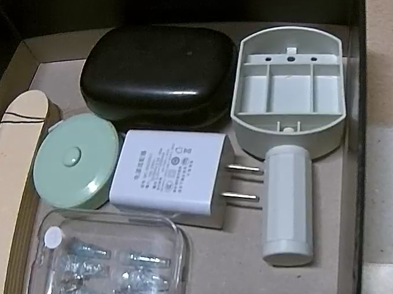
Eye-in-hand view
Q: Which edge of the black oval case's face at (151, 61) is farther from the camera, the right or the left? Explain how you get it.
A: Normal (right, down, forward): x=-0.23, y=-0.44, z=-0.87
Result: Left.
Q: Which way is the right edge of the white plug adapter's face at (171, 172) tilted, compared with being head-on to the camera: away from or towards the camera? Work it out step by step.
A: Normal (right, down, forward): x=-0.28, y=-0.44, z=-0.85
Result: Towards.
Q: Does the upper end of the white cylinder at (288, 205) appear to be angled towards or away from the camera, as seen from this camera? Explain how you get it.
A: Ends: upper (291, 144); lower (285, 266)
Axis, lower to upper (right, down, forward): x=0.15, y=-0.87, z=0.46
Result: Away.
